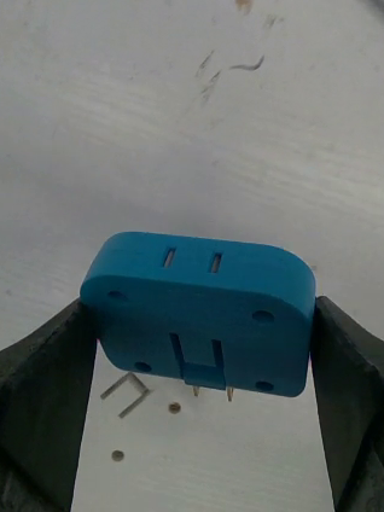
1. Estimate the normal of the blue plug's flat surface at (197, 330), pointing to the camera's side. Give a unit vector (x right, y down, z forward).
x=-0.24, y=0.72, z=-0.66
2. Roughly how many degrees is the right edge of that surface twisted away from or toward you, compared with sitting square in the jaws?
Toward me by 11°
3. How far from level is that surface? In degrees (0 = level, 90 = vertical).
39°
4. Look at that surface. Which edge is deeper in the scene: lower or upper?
The lower edge
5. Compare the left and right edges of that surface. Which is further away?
The left edge
